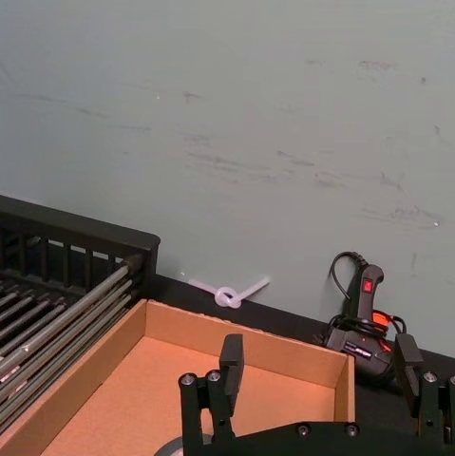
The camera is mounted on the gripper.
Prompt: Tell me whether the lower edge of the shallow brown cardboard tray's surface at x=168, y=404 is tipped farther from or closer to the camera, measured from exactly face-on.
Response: closer to the camera

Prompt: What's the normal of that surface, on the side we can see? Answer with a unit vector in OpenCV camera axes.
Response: (0.14, -0.91, -0.38)

